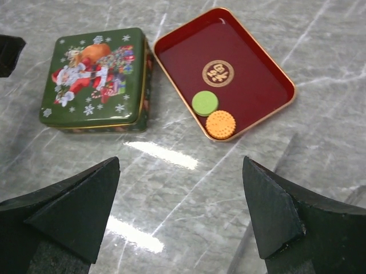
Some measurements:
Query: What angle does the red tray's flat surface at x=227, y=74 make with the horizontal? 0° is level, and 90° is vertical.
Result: 0°
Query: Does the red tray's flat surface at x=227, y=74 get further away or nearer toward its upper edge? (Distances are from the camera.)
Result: further away
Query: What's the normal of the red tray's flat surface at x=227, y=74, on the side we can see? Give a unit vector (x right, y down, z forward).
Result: (-0.15, -0.29, -0.94)
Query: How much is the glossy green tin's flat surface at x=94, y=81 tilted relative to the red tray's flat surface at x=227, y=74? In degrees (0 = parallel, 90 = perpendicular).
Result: 3°
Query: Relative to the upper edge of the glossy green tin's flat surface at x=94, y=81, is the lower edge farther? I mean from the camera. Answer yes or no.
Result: no
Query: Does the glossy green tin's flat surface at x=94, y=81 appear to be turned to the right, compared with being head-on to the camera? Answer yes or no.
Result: no
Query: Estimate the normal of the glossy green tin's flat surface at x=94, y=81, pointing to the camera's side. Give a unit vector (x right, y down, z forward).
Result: (-0.19, -0.25, -0.95)
